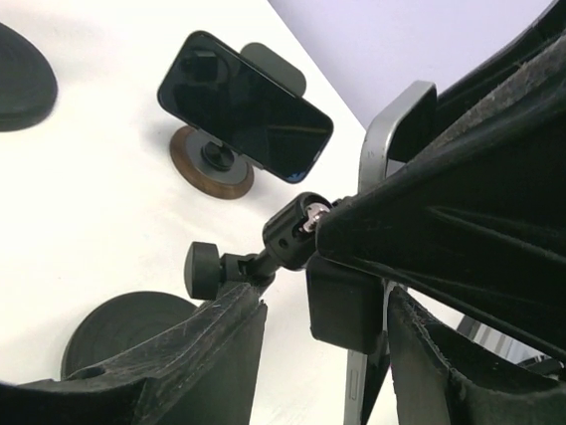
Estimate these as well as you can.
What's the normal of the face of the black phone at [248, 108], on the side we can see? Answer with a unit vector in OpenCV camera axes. [0.19, 0.27, -0.94]
